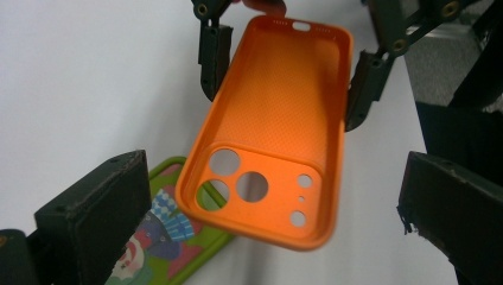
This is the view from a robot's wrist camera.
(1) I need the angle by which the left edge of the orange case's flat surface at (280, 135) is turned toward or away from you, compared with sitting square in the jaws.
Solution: 1 degree toward me.
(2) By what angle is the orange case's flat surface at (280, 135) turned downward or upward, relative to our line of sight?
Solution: 30 degrees upward.
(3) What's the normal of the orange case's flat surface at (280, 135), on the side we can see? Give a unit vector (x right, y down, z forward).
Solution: x=0.01, y=-0.47, z=-0.88
